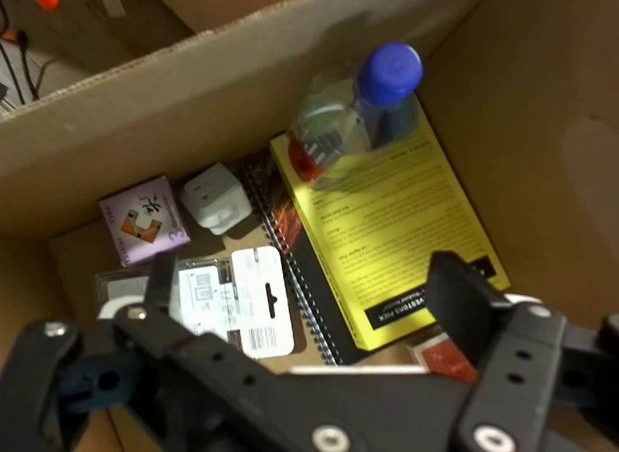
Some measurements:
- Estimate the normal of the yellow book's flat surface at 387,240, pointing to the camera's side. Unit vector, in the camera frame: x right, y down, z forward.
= [0.16, -0.10, -0.98]
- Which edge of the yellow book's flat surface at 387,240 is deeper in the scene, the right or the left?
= Right.
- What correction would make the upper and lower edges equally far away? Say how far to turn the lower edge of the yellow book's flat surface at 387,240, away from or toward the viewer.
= Turn it 4° away from the viewer.
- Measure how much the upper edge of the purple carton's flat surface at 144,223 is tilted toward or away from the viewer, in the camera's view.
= 5° away.
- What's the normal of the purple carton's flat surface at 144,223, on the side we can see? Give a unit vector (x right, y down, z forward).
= [0.19, -0.09, -0.98]
